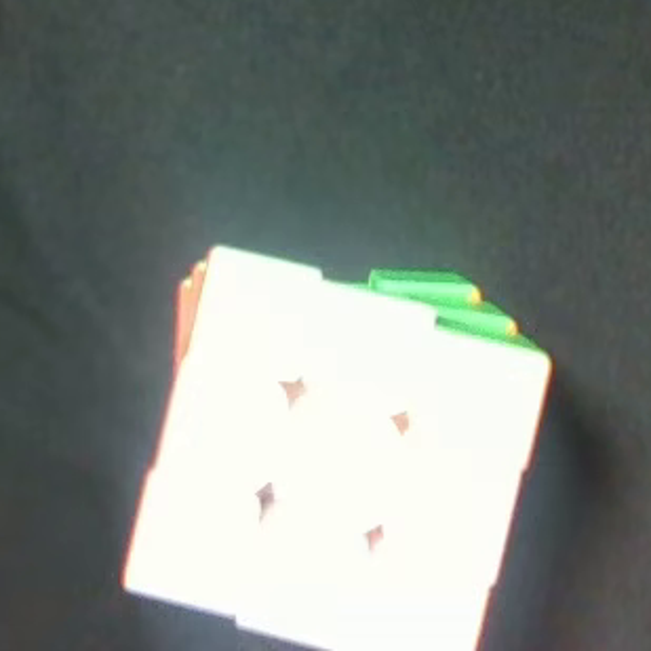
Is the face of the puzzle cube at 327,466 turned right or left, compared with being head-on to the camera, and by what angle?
4° right
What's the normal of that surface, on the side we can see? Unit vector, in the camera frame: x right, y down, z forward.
(0.07, 0.07, -1.00)
